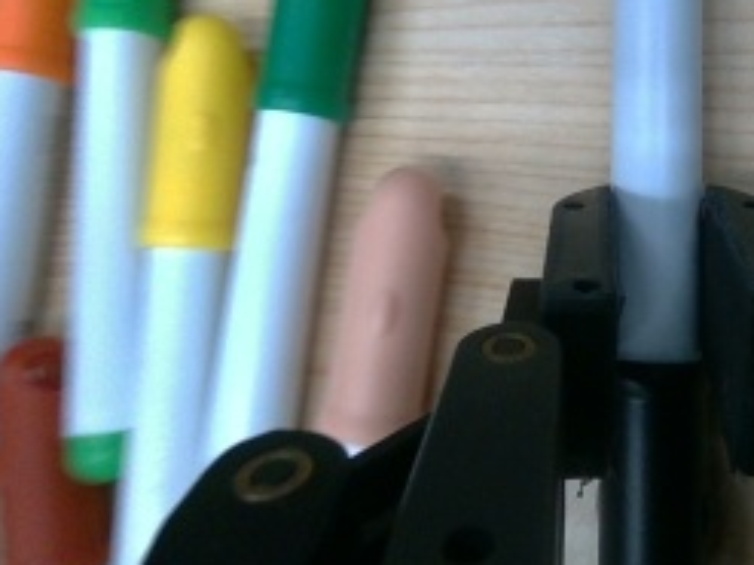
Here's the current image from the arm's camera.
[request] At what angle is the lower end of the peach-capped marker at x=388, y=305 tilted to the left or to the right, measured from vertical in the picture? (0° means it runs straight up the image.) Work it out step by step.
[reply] Ends: lower x=359, y=451; upper x=416, y=169
Result: 11 deg left
